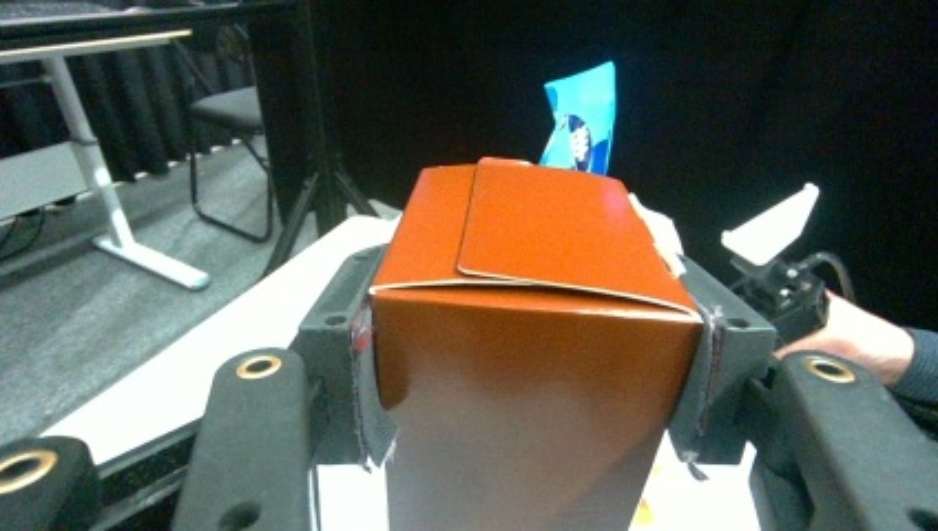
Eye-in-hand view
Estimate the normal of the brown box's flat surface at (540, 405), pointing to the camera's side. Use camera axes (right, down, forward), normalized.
(-0.04, 0.44, -0.90)
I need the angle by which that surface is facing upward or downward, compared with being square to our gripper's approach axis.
downward by 9 degrees
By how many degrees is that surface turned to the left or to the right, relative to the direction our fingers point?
to the left by 2 degrees
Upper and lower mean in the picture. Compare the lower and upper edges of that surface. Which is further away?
the lower edge
